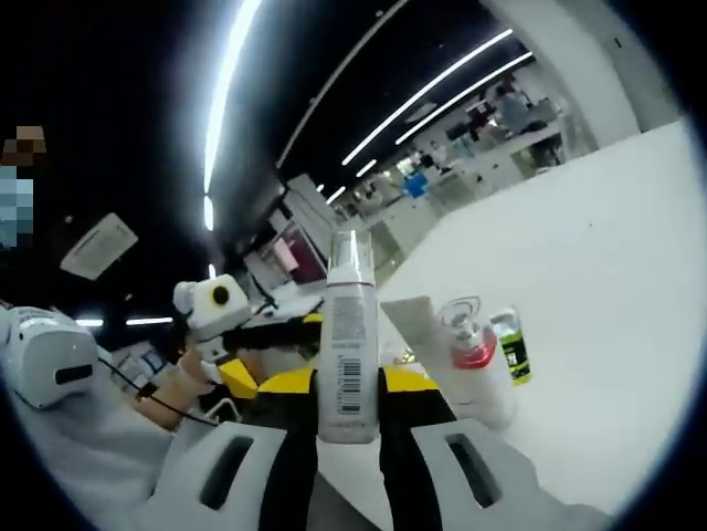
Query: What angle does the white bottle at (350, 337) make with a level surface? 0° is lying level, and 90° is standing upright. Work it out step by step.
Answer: Ends: lower (347, 442); upper (352, 230)
Axis, upper to lower (right, down, forward): x=-0.02, y=0.82, z=-0.57
Up: x=-0.57, y=-0.80, z=-0.17
Result: 33°
